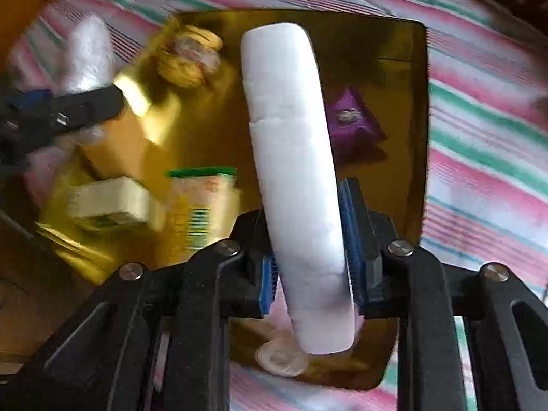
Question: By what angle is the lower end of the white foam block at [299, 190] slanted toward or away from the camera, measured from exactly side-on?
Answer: away by 19 degrees

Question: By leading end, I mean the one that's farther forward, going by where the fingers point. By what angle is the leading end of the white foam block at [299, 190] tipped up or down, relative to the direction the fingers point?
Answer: up by 74 degrees

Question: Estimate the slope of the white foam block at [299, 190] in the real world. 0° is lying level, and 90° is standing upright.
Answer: 37 degrees

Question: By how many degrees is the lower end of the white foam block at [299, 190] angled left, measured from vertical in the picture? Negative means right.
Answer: -10

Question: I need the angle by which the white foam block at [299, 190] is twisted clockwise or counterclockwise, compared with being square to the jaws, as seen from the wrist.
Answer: counterclockwise by 9 degrees

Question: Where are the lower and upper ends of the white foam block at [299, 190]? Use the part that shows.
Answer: [330, 353] and [274, 24]

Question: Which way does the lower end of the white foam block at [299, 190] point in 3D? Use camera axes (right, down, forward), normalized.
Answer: [0.17, 0.95, 0.27]

